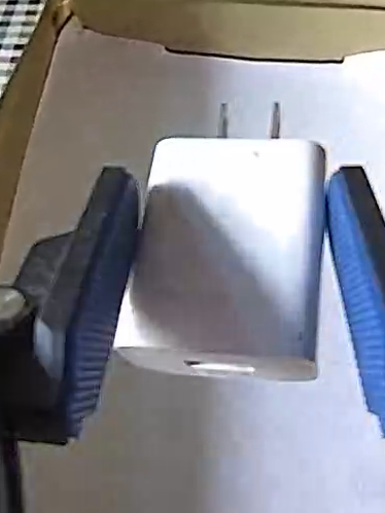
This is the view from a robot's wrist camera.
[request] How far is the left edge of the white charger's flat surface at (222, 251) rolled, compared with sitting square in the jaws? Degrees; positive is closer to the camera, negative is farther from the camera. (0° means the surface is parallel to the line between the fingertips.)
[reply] -7
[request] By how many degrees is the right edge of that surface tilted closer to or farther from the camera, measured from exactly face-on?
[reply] 7 degrees closer.
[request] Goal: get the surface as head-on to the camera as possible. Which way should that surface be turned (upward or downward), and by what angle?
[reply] Turn it 22 degrees down.
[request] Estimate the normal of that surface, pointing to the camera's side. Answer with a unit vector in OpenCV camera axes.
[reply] (-0.15, -0.36, -0.92)
